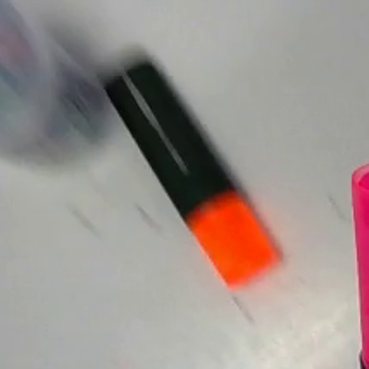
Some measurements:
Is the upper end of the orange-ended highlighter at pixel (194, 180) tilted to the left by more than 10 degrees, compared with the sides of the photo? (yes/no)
Yes.
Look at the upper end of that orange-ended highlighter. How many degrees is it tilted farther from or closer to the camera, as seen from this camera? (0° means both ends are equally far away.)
Farther by 20 degrees.
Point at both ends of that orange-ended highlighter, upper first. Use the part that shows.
(121, 68) and (256, 276)
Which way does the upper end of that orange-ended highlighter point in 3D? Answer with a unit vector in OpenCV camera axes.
[-0.48, -0.81, 0.33]
